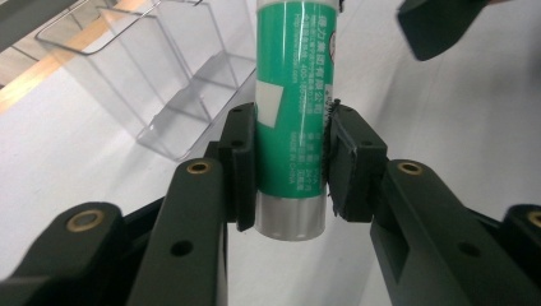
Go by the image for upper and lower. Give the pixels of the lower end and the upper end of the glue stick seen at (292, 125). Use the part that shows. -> (287, 240) and (297, 0)
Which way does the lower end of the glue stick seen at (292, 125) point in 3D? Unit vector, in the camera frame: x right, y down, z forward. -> (-0.03, 0.99, 0.15)
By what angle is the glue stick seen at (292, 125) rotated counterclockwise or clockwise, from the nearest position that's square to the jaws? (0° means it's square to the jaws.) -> Clockwise by 2°
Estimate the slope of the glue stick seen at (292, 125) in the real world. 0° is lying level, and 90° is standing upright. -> 42°
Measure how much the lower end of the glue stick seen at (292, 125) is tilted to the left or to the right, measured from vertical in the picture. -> To the left by 2°
